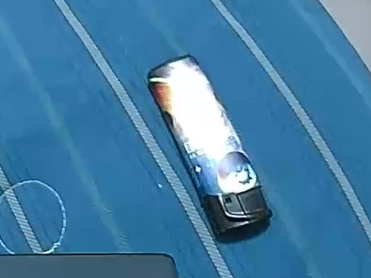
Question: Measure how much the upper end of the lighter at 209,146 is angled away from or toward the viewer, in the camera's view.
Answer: away by 16 degrees

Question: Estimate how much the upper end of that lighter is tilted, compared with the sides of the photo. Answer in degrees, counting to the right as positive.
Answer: -25

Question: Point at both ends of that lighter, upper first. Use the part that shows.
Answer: 166,61 and 248,233

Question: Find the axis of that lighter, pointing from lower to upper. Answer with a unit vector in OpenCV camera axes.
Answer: [-0.40, -0.86, 0.31]

